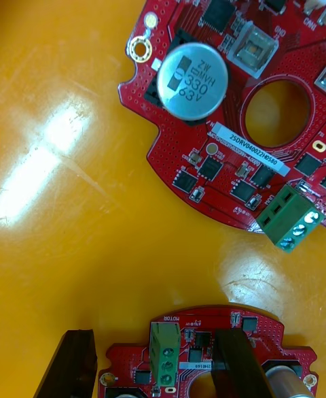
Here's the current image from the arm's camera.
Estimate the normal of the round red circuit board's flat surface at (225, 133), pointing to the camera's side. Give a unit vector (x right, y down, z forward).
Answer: x=-0.01, y=0.39, z=-0.92
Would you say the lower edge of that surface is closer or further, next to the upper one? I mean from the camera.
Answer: Further.
